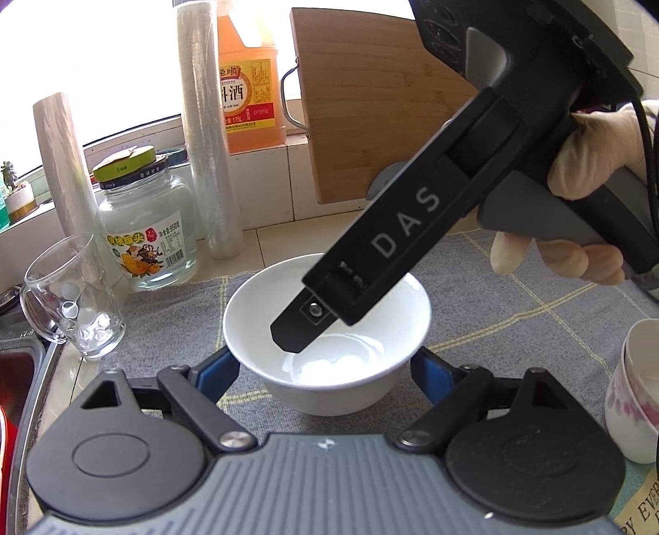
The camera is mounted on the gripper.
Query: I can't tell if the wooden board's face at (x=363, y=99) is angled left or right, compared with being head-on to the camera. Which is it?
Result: right
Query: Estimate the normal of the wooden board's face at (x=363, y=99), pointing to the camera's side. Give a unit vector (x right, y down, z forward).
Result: (0.32, 0.21, -0.92)
